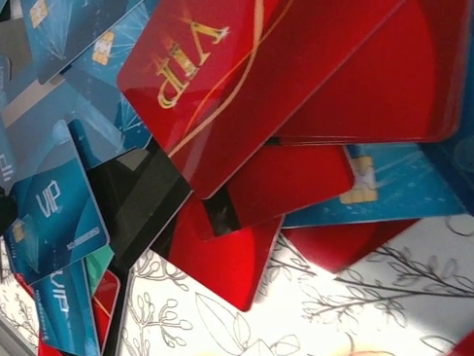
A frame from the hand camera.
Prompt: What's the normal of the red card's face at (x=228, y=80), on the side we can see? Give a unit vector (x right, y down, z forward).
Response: x=-0.51, y=0.08, z=-0.85

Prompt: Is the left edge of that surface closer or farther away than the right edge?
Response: farther away

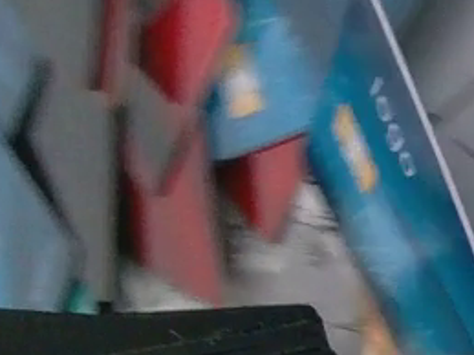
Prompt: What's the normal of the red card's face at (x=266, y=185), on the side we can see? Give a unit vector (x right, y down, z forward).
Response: x=-0.76, y=0.33, z=-0.56

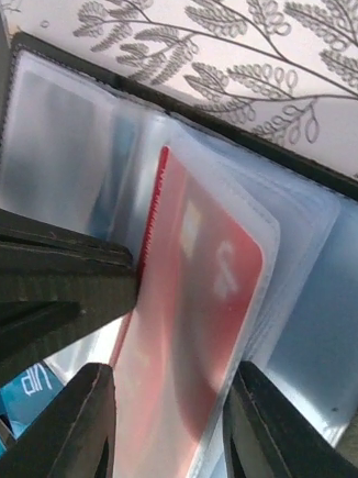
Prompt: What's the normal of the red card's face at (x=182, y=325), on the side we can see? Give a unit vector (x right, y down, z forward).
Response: x=-0.75, y=0.07, z=-0.66

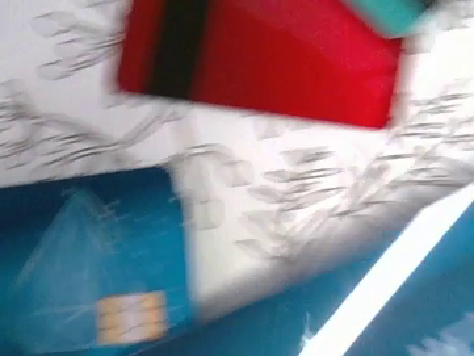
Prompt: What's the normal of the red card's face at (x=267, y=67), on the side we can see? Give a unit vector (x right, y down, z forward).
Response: x=0.02, y=-0.26, z=-0.97

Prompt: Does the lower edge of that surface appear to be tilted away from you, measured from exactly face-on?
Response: no

